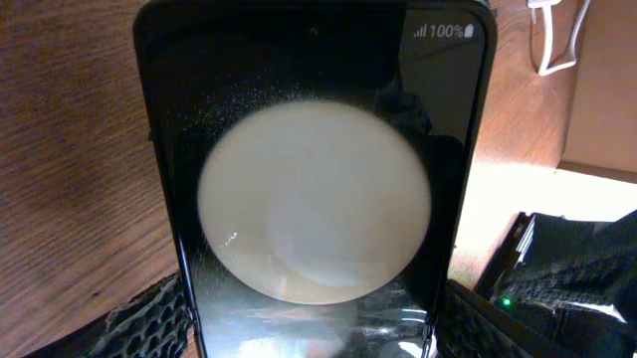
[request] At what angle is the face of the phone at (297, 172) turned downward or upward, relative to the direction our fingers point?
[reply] up by 7°
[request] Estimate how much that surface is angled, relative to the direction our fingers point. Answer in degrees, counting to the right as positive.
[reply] 1
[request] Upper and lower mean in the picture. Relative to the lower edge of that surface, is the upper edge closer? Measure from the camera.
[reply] yes
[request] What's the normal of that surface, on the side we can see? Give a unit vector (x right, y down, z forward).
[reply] (0.01, 0.33, -0.94)
